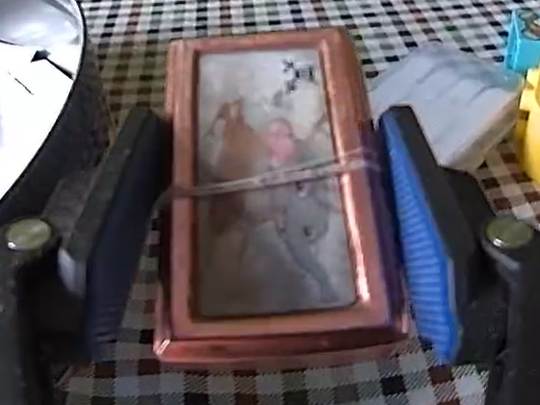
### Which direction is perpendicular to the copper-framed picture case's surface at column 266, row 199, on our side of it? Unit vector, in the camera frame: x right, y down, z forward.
(-0.01, -0.41, -0.91)

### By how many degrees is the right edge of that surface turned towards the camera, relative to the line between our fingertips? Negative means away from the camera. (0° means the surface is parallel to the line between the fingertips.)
1

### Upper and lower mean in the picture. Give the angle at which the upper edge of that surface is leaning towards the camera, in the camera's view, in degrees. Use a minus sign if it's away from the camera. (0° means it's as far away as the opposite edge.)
-25

